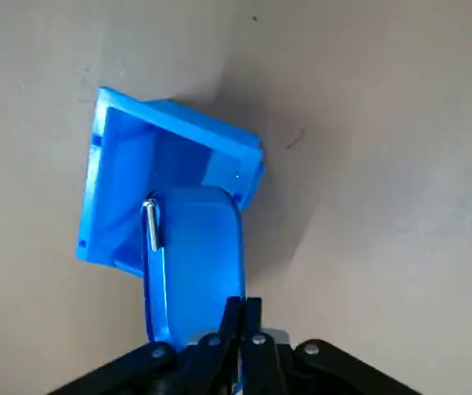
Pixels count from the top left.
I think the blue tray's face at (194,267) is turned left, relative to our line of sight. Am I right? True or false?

True.

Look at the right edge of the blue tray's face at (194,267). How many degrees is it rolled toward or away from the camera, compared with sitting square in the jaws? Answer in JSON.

{"direction": "toward", "degrees": 4}

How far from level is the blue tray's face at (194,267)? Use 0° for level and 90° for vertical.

19 deg.

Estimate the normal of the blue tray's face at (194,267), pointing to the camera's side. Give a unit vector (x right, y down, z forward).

(-0.16, 0.05, -0.99)

